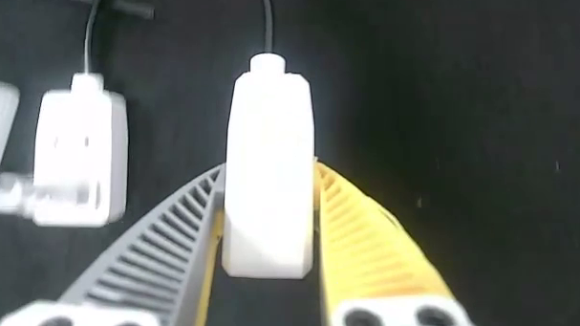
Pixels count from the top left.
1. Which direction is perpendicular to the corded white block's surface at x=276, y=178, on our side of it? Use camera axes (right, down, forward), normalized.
[0.08, -0.09, -0.99]
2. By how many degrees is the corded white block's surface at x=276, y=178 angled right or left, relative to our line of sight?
Right by 3 degrees.
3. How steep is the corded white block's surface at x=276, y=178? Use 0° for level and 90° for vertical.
8 degrees.
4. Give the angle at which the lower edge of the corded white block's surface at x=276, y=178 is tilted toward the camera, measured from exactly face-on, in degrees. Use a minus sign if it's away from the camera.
3
